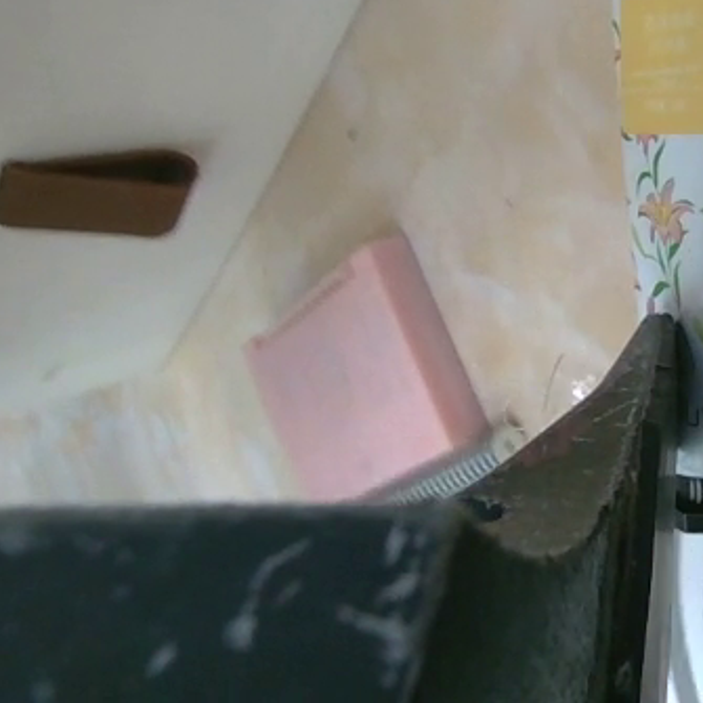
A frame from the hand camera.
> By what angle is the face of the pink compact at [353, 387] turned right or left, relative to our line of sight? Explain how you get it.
Normal (right, down, forward): (-0.81, 0.27, -0.52)
Result: Left by 57 deg
